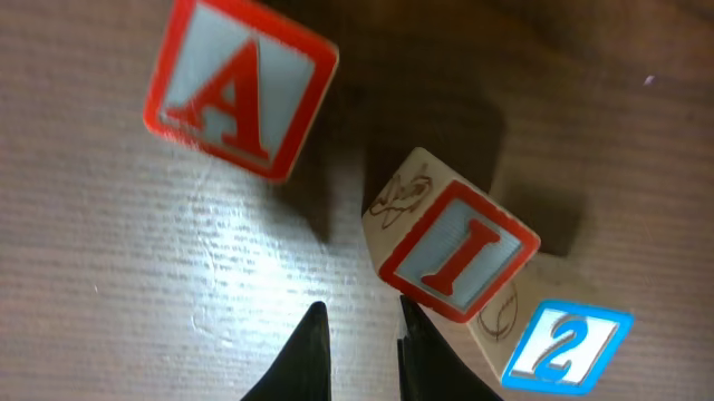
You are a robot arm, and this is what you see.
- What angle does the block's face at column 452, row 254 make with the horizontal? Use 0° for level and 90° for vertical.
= 8 deg.
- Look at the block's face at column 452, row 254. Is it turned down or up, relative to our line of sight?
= Down.
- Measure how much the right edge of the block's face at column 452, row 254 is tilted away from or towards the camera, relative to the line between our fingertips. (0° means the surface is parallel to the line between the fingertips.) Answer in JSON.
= {"direction": "away", "degrees": 3}
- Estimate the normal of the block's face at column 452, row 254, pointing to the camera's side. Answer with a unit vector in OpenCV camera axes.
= (0.06, 0.23, -0.97)
